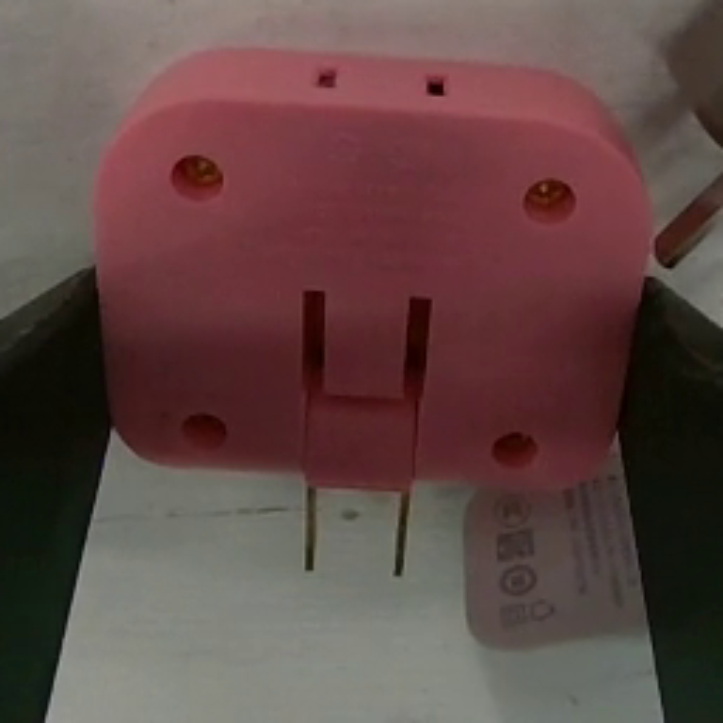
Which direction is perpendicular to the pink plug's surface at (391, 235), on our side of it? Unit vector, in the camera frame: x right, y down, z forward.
x=-0.06, y=0.58, z=-0.81
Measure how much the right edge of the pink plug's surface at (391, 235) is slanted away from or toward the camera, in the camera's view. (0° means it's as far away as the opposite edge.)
toward by 2°
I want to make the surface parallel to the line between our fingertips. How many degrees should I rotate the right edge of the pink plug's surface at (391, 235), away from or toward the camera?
turn it away from the camera by 1°
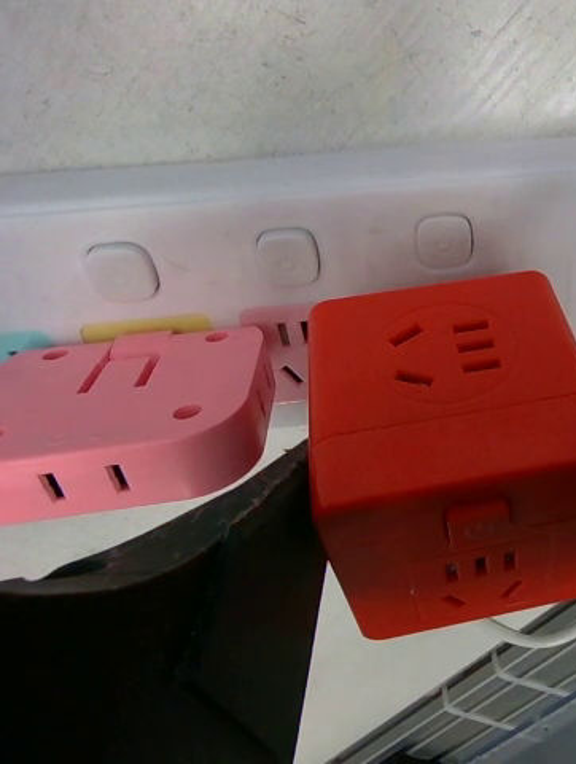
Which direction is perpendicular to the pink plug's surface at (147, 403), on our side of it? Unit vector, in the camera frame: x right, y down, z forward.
x=-0.18, y=-0.85, z=-0.49
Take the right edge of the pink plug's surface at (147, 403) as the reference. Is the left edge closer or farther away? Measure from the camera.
farther away
